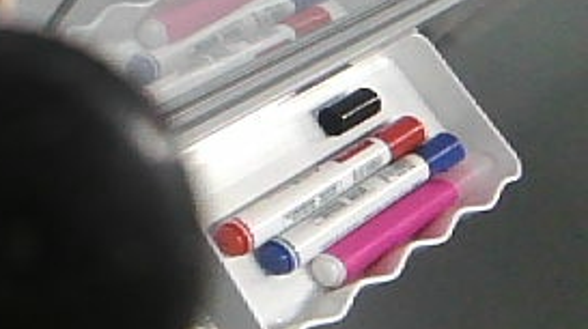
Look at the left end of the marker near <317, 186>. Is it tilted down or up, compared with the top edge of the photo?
down
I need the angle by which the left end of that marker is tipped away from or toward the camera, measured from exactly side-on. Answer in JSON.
{"direction": "toward", "degrees": 48}
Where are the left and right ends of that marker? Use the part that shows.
<218, 246> and <421, 123>
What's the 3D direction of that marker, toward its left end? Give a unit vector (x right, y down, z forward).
x=-0.58, y=0.37, z=-0.73
